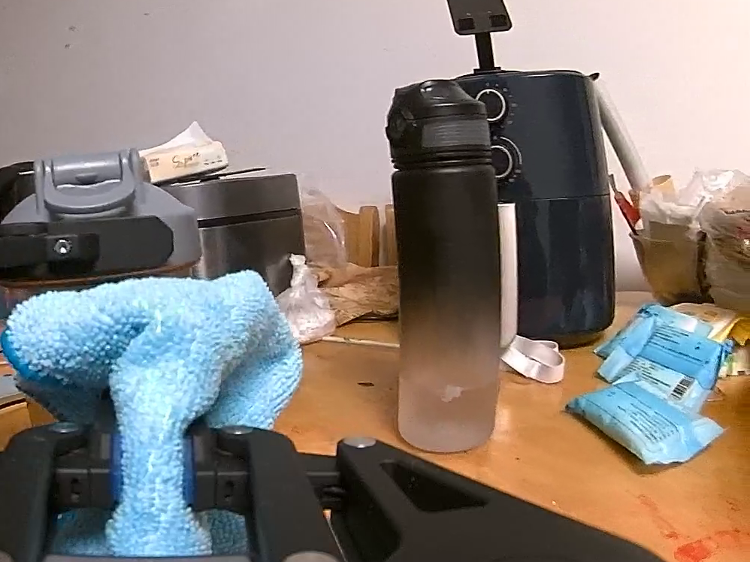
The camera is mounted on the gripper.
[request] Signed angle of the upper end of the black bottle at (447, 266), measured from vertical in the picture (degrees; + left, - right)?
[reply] 2
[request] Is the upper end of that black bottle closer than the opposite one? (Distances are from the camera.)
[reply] yes
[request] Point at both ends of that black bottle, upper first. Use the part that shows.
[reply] (429, 80) and (442, 451)
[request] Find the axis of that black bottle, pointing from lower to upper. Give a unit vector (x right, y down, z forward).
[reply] x=-0.05, y=-0.98, z=-0.18
